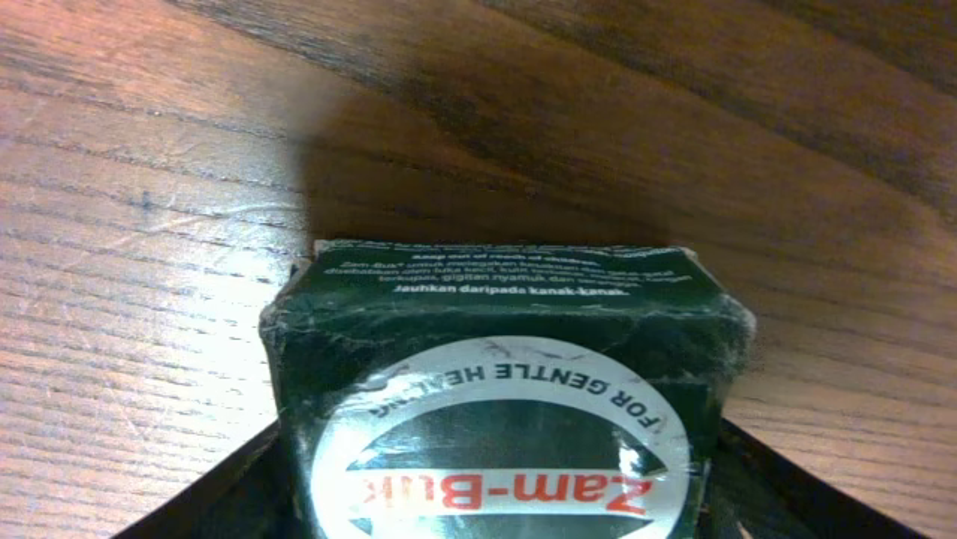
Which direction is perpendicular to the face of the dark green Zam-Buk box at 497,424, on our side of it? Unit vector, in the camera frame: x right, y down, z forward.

x=0.02, y=0.35, z=-0.94

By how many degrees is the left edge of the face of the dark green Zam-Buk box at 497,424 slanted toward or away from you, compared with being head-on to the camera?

toward me by 4 degrees

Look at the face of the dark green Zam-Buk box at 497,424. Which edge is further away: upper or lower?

the lower edge

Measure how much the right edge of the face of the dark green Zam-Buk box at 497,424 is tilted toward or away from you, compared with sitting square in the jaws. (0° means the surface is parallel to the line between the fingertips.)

away from me by 1 degree

